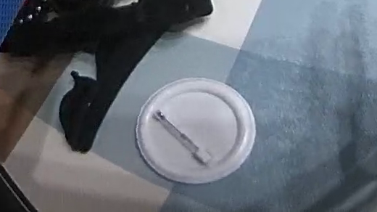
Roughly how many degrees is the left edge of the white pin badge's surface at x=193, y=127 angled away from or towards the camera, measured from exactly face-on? away by 15°
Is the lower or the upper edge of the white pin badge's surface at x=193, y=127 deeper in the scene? upper
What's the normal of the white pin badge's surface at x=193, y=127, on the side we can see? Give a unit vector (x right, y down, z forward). (-0.27, -0.26, -0.93)
